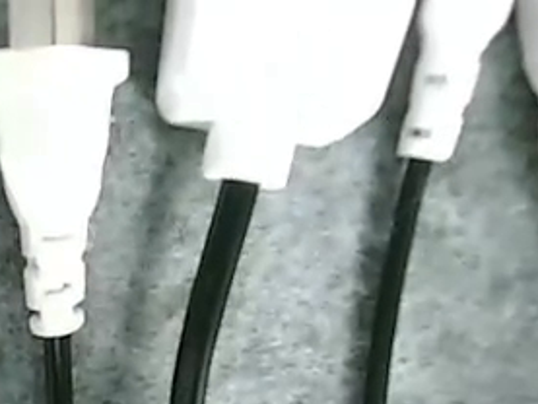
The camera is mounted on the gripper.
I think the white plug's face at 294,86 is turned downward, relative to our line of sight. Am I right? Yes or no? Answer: Yes.
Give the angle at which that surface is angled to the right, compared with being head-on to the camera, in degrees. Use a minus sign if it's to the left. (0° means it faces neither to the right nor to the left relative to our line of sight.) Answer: 14
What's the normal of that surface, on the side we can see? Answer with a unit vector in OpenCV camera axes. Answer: (0.22, 0.35, -0.91)
